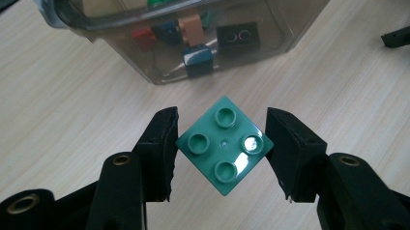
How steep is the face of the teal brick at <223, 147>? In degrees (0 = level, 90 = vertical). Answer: 9 degrees.
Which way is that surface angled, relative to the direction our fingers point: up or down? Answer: Up.
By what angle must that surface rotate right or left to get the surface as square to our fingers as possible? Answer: Turn it right by 1 degree.
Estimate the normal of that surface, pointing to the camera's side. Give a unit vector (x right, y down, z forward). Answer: (-0.01, -0.18, -0.98)
